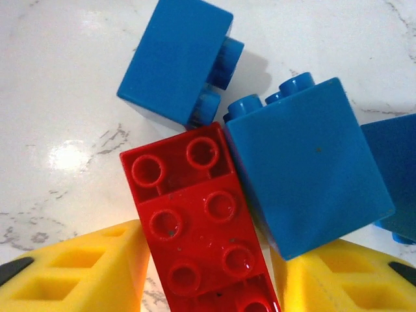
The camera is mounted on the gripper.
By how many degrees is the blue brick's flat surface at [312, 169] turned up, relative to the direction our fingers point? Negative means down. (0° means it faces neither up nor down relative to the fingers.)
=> 30
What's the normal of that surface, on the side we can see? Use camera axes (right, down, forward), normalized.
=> (0.02, 0.00, -1.00)
